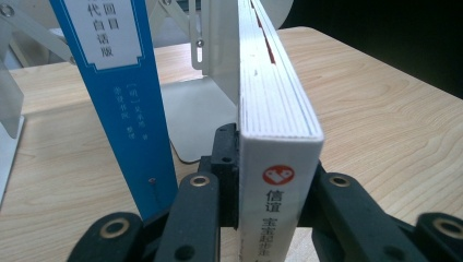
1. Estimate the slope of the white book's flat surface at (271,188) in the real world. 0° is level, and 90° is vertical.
83°
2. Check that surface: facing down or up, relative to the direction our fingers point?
down
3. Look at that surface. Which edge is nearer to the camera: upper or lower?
the upper edge
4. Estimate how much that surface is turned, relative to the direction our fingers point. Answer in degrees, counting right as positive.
-1
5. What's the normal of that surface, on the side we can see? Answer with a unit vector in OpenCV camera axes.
(-0.02, 0.57, -0.82)
